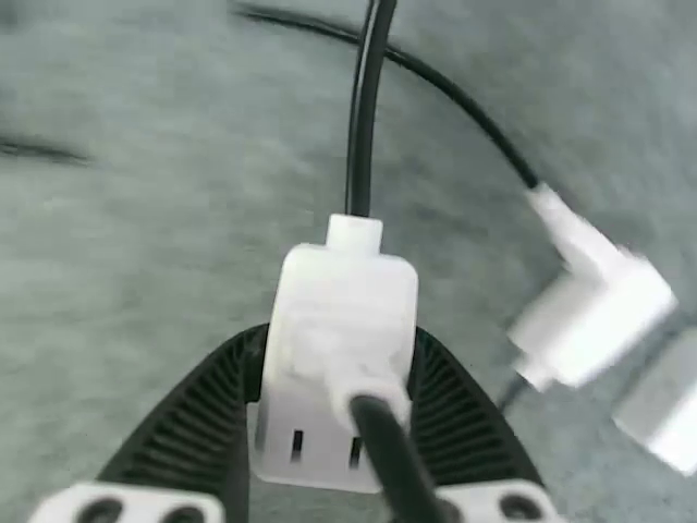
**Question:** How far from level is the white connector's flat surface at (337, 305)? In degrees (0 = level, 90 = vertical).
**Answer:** 19 degrees.

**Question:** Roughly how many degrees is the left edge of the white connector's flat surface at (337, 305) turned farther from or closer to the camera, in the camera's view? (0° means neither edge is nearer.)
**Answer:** 0 degrees.

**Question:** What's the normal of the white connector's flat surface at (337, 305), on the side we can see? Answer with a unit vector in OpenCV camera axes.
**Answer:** (0.03, -0.16, -0.99)

